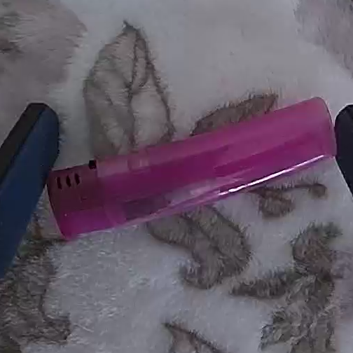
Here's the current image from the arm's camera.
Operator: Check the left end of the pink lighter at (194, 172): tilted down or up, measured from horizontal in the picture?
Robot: down
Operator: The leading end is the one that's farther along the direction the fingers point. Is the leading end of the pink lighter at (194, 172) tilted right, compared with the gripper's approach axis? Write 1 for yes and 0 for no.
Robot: 1
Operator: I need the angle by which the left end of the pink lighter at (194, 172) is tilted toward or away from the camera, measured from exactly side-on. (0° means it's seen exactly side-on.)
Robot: 7 degrees toward
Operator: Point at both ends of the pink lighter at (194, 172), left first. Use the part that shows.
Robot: (52, 209) and (332, 121)
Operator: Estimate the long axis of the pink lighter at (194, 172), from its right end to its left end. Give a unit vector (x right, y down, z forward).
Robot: (-0.95, 0.30, -0.07)
